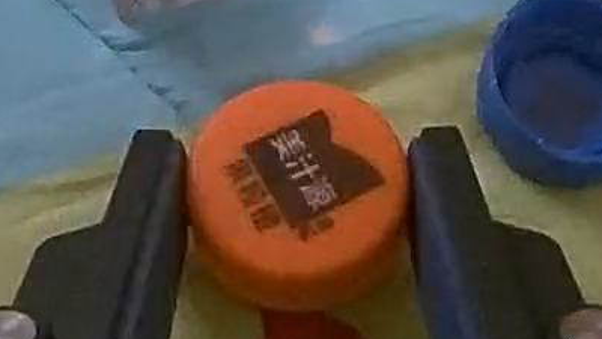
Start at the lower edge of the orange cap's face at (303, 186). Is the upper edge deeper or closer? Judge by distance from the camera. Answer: Deeper
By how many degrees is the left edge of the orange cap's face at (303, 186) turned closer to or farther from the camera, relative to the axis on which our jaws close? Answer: Closer to the camera by 1°
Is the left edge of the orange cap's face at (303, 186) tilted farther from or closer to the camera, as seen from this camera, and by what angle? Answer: Closer to the camera by 2°
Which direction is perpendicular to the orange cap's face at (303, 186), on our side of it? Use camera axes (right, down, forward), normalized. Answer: [0.03, -0.39, -0.92]
